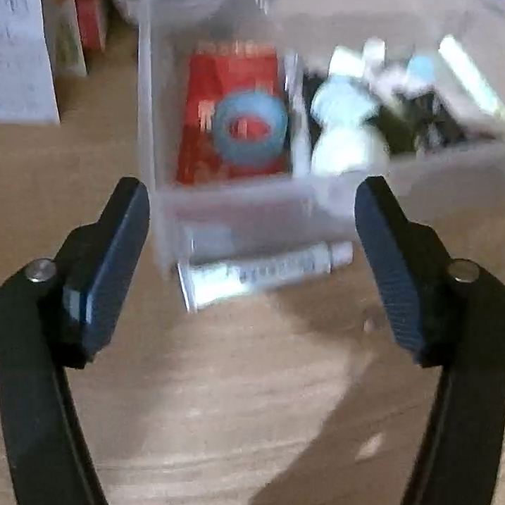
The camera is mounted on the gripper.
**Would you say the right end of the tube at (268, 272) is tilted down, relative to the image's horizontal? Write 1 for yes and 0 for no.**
0

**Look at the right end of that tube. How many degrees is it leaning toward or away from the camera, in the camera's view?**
8 degrees away from the camera

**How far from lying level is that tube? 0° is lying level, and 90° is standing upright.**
3 degrees

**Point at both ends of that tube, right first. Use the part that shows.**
(353, 250) and (181, 288)

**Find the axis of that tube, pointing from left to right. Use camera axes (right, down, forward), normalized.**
[0.97, -0.21, 0.12]

